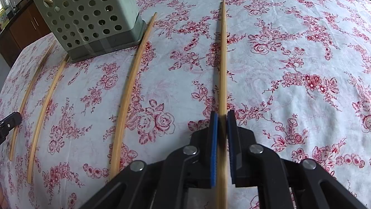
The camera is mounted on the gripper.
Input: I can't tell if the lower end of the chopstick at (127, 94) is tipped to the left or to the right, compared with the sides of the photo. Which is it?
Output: Left
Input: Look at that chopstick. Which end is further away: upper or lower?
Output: Upper
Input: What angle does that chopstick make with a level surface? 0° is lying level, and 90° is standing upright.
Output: 1 degree
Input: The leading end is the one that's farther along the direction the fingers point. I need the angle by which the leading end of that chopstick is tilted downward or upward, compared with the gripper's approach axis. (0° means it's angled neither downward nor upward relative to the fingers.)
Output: 36 degrees up
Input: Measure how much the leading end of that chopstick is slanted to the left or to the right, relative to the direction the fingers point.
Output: 6 degrees left
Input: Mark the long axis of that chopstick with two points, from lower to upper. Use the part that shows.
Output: (113, 179) and (155, 12)
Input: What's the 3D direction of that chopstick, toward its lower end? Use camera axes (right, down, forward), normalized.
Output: [-0.04, 0.87, -0.49]
